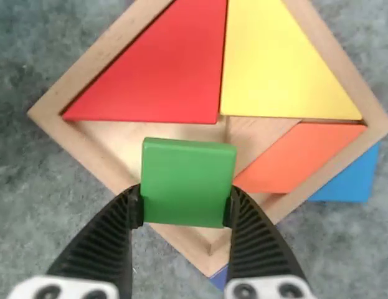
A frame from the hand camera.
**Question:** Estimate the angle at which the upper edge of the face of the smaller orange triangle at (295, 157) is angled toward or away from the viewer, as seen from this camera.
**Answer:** Toward by 18 deg

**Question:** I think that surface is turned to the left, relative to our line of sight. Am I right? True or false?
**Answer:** False

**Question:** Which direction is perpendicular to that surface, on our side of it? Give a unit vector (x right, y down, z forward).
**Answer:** x=0.09, y=0.26, z=-0.96

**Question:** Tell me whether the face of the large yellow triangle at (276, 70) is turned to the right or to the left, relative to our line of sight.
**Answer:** Right

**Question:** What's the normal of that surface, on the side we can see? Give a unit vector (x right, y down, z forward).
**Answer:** x=0.08, y=0.26, z=-0.96

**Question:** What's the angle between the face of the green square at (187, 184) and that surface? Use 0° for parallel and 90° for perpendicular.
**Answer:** 5 deg

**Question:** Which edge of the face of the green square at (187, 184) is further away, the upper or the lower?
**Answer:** Lower

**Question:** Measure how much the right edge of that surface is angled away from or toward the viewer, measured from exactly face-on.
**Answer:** 0 deg

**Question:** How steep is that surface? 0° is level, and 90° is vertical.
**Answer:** 5 deg

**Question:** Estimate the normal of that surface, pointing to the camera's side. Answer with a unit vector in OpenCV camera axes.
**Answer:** x=0.03, y=0.33, z=-0.94

